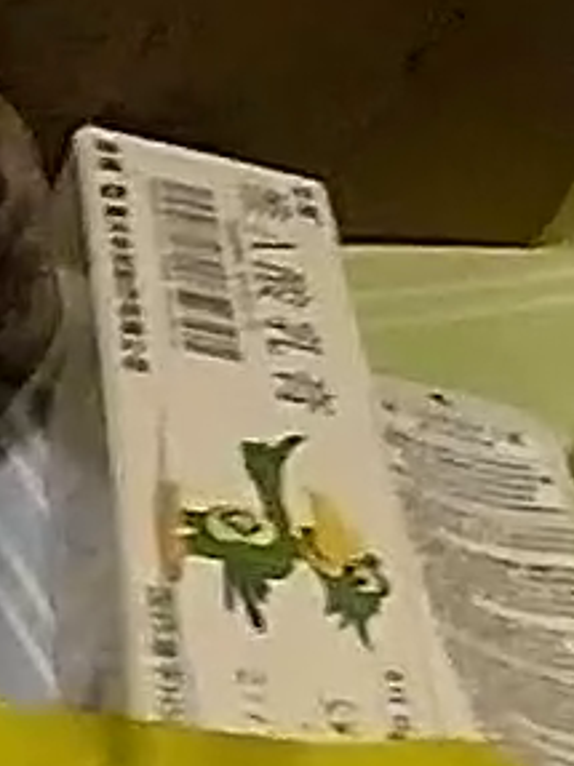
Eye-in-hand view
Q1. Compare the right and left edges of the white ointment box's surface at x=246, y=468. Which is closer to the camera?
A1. Left.

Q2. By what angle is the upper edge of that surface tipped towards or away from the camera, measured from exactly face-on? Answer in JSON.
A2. {"direction": "away", "degrees": 47}

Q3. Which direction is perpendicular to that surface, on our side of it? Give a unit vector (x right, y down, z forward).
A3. x=0.35, y=-0.71, z=-0.61

